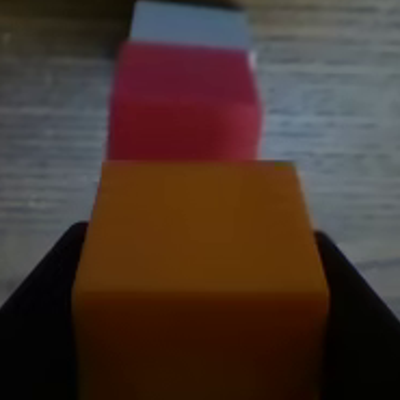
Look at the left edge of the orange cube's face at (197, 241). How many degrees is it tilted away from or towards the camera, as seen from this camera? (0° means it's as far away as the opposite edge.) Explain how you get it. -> Normal (right, down, forward): (0.03, -0.81, -0.59)
Result: 2° towards
